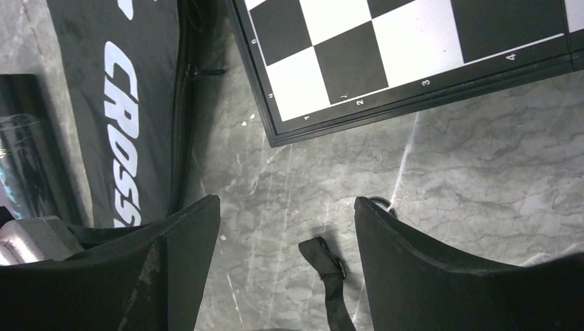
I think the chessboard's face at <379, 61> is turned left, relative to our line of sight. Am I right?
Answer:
Yes.
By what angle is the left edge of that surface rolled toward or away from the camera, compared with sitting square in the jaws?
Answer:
Away by 29 degrees.
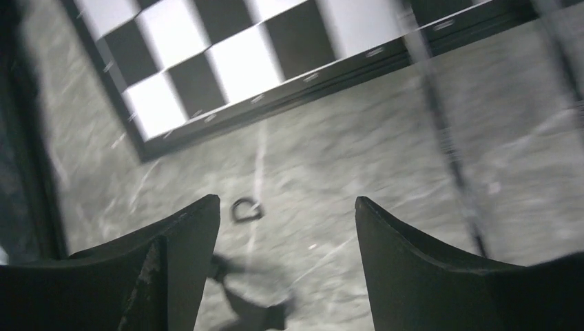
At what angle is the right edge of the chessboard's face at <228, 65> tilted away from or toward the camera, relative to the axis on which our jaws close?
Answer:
Toward by 12 degrees.
